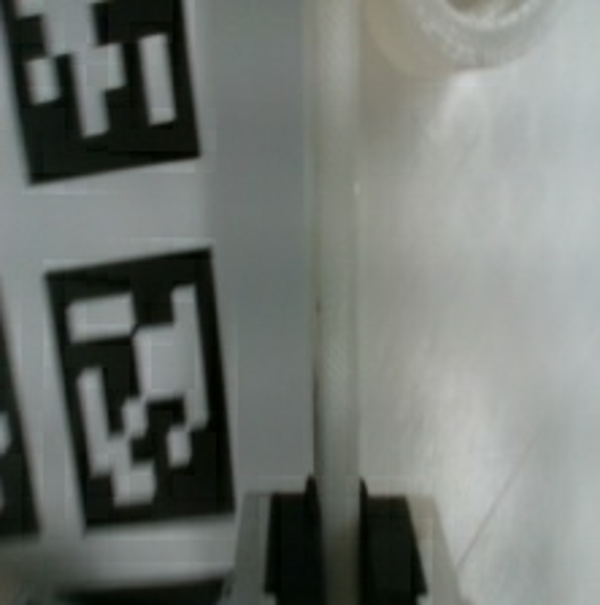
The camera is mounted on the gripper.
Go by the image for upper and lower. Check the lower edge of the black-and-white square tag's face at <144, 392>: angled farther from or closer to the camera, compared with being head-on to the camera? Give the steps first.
Normal (right, down, forward): x=-0.04, y=0.27, z=-0.96
Result: Farther from the camera.
